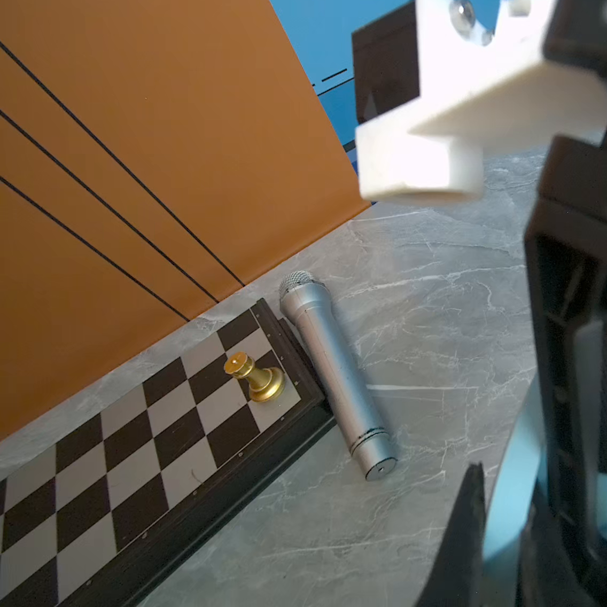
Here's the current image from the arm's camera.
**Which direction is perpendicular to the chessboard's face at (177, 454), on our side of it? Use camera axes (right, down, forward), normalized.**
(-0.50, -0.60, -0.62)

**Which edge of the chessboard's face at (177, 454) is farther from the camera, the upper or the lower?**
Upper.

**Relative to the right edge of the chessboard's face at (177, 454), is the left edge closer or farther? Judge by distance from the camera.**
Farther.

